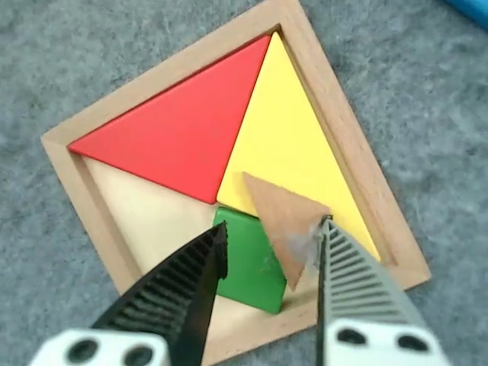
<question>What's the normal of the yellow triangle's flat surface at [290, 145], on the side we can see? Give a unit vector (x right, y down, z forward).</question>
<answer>(-0.15, 0.09, -0.98)</answer>
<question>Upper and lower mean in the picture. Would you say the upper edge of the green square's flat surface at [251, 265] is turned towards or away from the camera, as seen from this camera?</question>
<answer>Towards the camera.</answer>
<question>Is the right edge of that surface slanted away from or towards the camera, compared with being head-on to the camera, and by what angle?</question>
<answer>Towards the camera by 9°.</answer>
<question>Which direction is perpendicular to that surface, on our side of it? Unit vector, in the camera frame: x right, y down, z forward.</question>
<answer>(-0.17, 0.10, -0.98)</answer>
